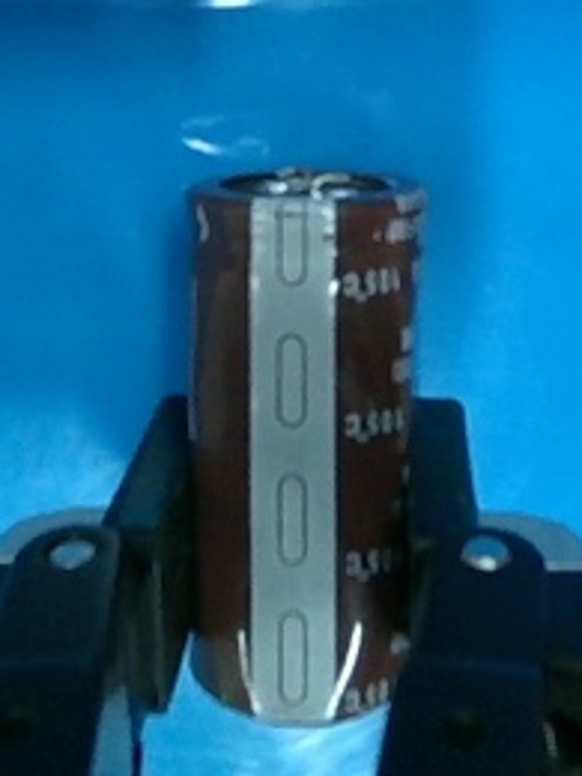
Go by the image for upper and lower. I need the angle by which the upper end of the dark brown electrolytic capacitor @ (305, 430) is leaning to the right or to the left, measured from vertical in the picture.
1° right
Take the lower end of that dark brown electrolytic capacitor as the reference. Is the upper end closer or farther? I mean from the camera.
closer
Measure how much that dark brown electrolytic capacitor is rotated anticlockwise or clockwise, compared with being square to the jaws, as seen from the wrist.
2° clockwise
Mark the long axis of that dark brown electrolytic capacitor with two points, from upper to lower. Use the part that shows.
(307, 171) and (302, 723)
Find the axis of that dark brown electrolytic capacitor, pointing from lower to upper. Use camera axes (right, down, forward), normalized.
[0.00, -0.96, -0.30]
